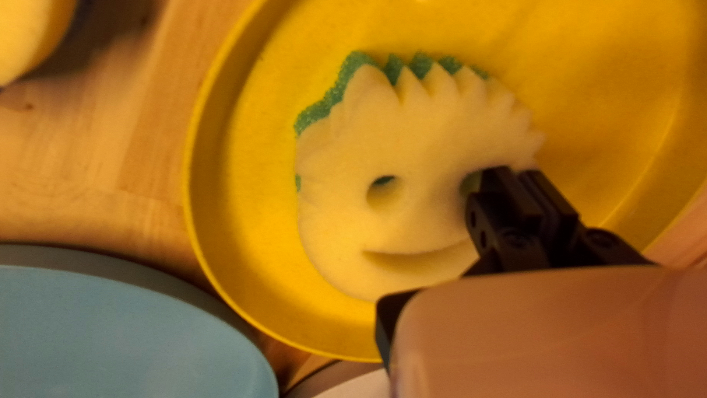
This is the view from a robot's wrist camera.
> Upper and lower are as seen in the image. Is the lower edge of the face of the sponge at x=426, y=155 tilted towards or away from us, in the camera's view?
away
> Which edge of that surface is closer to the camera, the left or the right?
left
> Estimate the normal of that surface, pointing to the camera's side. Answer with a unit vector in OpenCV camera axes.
[0.14, 0.46, -0.87]
